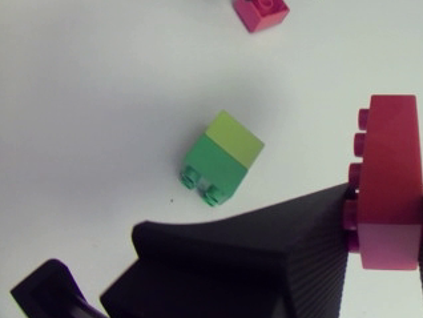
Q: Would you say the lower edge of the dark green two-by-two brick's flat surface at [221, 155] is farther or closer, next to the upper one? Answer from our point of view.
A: closer
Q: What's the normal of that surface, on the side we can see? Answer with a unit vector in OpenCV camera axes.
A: x=0.19, y=-0.29, z=-0.94
